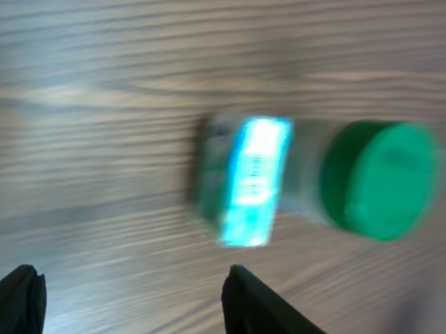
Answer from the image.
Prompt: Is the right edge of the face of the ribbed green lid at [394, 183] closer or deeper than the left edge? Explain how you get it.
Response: Normal (right, down, forward): (0.59, 0.16, -0.79)
Result: Deeper

